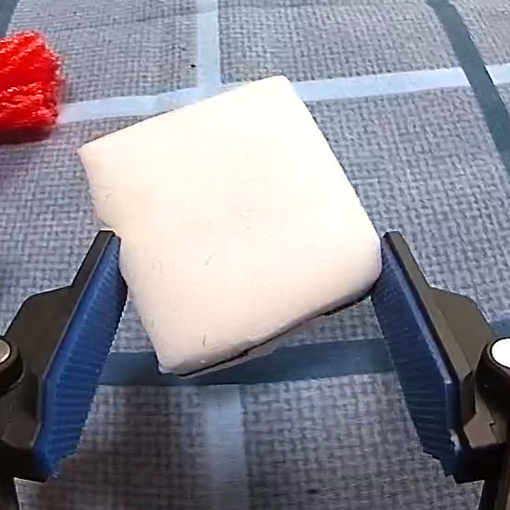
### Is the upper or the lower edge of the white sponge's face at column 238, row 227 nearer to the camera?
Lower.

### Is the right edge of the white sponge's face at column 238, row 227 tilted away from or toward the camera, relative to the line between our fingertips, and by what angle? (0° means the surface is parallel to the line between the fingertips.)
5° toward.

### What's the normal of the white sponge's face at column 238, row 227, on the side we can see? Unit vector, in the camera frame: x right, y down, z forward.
x=-0.06, y=-0.37, z=-0.93

